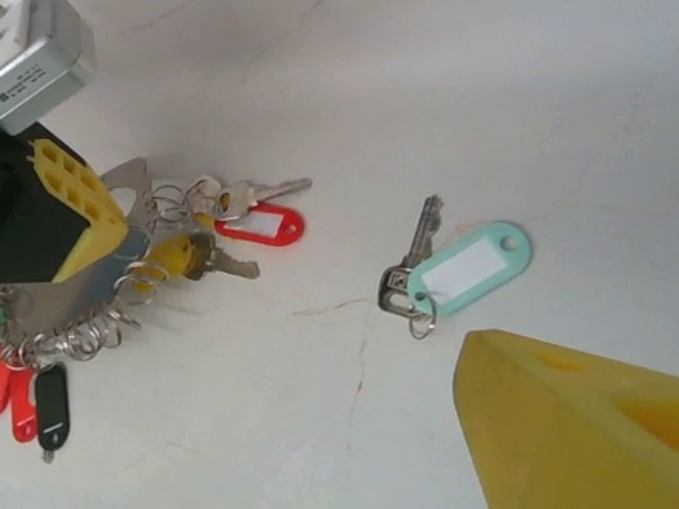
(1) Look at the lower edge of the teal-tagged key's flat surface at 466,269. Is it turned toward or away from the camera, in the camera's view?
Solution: Toward the camera.
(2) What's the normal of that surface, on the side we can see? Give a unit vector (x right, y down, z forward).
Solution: [-0.39, -0.30, -0.87]
